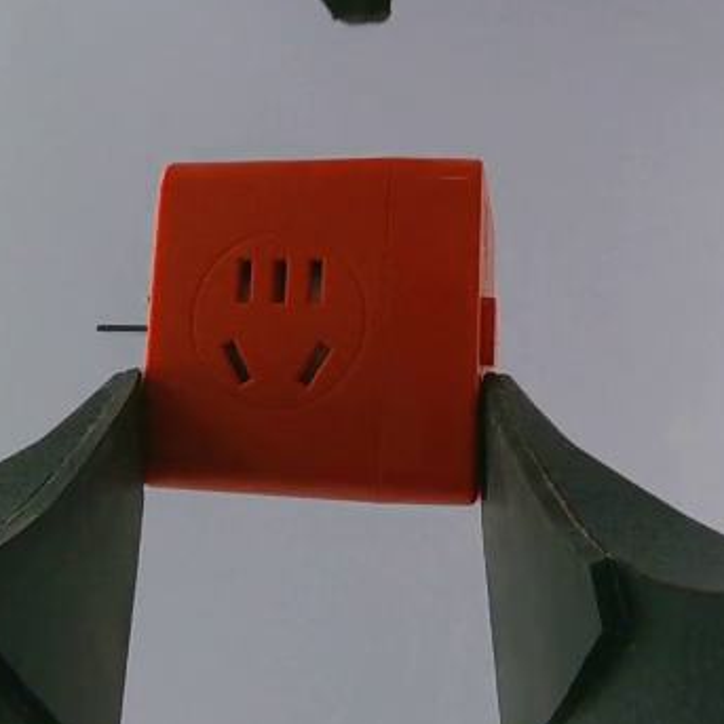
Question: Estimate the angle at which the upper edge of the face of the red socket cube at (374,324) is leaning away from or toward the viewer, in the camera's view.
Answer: 8 degrees away from the viewer.

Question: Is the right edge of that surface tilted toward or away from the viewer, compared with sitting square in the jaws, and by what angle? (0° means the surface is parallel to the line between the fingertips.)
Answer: 10 degrees toward the viewer.

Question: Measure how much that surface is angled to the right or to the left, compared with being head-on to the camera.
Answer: 9 degrees to the left.

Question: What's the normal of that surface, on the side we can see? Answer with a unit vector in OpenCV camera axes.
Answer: [-0.17, -0.10, -0.98]

